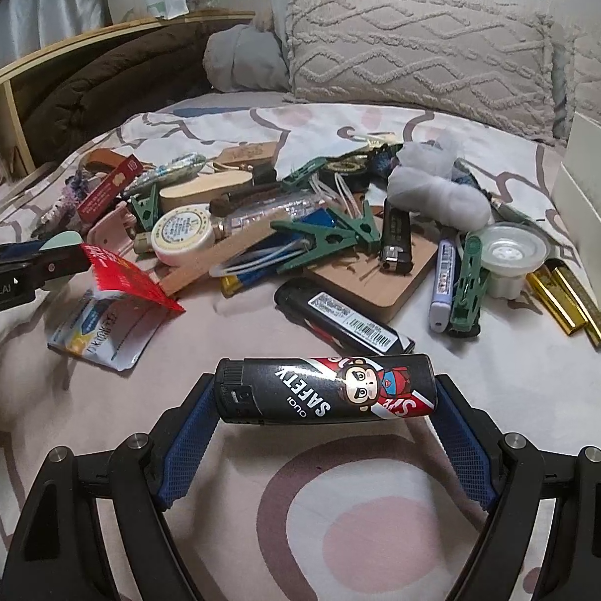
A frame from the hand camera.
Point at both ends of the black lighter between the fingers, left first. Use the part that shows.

x=213, y=392 and x=436, y=383

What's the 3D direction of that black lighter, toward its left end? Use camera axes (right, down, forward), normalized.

[-1.00, 0.04, 0.06]

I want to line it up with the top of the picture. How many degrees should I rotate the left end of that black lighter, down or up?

Turn it up by 2 deg.

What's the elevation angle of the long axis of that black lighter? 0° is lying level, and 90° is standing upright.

1 deg.

